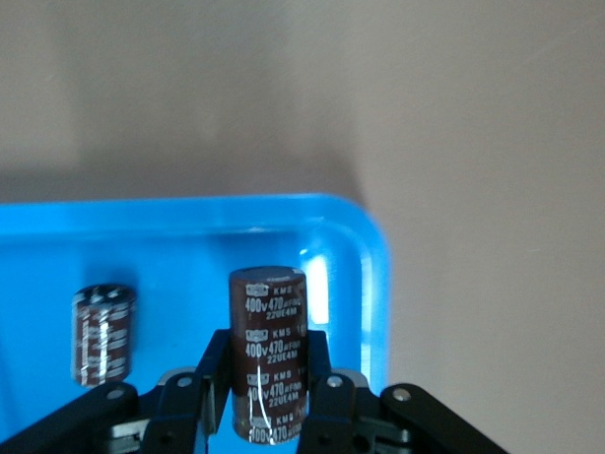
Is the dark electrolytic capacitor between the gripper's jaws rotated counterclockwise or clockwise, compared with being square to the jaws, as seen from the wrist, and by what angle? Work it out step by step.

Ends: upper [270, 266]; lower [269, 444]
Axis, lower to upper (right, down, forward): x=0.01, y=-1.00, z=-0.09
Fingers: x=-0.02, y=-0.10, z=0.99
Result: 2° clockwise

